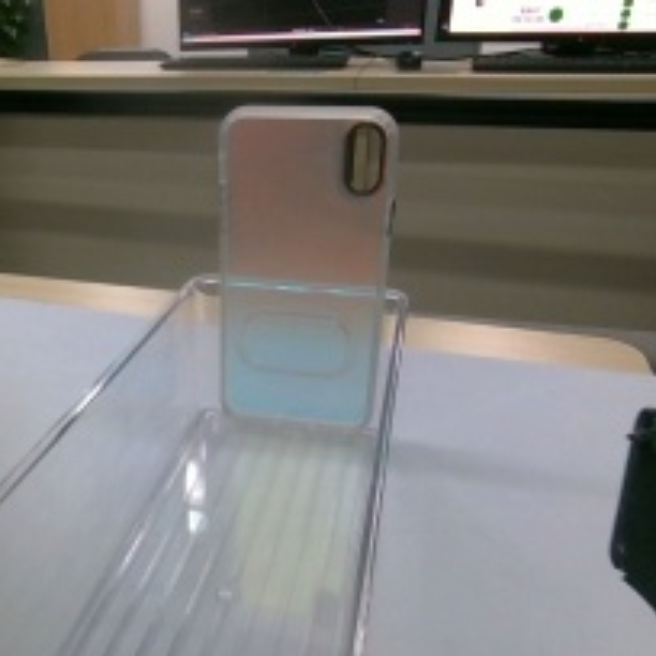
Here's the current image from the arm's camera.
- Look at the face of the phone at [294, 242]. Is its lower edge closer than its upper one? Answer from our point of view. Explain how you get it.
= Normal (right, down, forward): (-0.07, 0.39, -0.92)
Result: no
